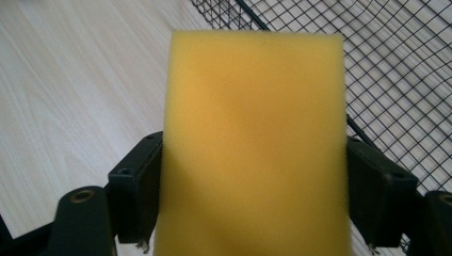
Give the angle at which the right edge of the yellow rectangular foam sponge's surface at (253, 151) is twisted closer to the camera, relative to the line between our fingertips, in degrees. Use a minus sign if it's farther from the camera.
0

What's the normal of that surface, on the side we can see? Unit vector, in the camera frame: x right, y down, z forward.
[0.01, -0.11, -0.99]

